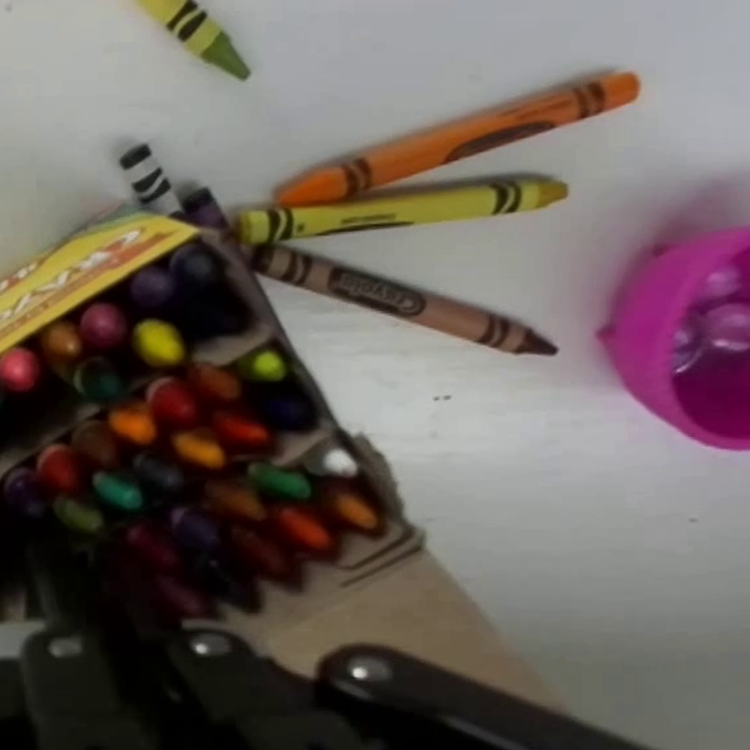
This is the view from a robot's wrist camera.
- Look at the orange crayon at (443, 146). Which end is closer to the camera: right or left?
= left
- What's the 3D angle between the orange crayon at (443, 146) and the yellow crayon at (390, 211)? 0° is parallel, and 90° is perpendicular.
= 11 degrees
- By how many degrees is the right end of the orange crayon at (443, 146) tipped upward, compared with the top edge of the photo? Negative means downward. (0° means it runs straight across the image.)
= 18
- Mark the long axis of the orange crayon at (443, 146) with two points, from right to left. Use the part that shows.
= (639, 81) and (277, 200)
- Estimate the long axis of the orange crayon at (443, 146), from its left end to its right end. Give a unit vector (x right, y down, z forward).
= x=0.90, y=-0.28, z=0.32
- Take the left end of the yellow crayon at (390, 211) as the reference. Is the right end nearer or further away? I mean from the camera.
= further away
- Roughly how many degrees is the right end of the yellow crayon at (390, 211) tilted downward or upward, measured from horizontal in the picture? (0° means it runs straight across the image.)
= up by 7 degrees
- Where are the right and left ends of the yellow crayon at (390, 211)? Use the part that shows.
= (567, 189) and (235, 231)
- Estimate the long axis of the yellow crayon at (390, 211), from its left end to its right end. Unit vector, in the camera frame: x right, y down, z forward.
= x=0.92, y=-0.10, z=0.39
